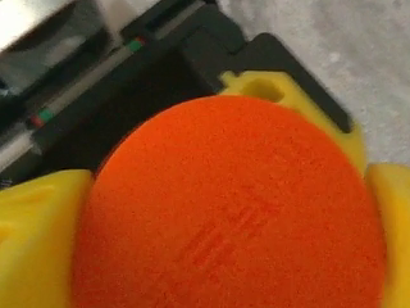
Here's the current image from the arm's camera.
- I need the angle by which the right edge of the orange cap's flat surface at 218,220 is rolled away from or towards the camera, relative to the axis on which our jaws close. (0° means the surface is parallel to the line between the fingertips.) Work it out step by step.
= Normal (right, down, forward): (-0.01, -0.22, -0.97)
Line between the fingertips: (1.00, -0.01, -0.05)
Result: away by 2 degrees
